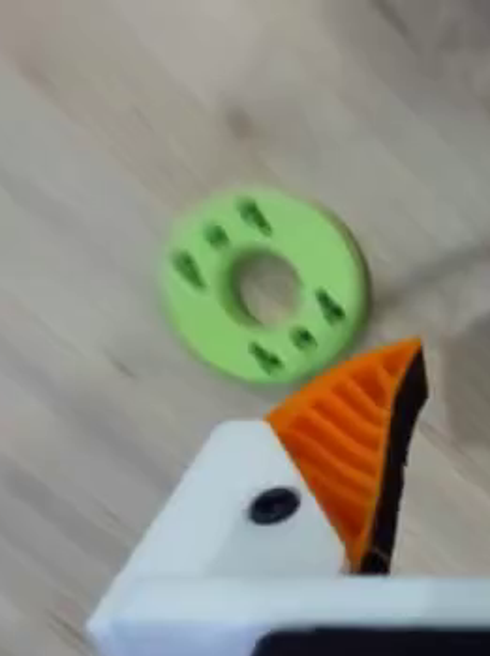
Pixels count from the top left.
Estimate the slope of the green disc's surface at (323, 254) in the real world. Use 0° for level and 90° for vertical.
0°
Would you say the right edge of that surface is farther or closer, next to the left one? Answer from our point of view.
closer
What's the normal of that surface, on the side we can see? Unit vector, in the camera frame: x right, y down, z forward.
x=-0.35, y=0.16, z=-0.92
